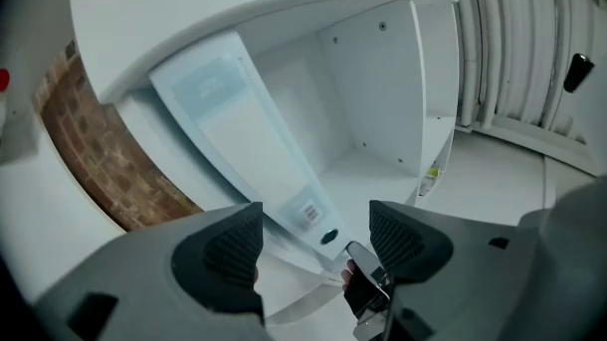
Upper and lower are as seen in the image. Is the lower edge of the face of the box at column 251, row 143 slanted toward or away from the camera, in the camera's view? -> Away.
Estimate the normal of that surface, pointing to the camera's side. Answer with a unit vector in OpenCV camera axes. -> (0.52, 0.40, -0.76)
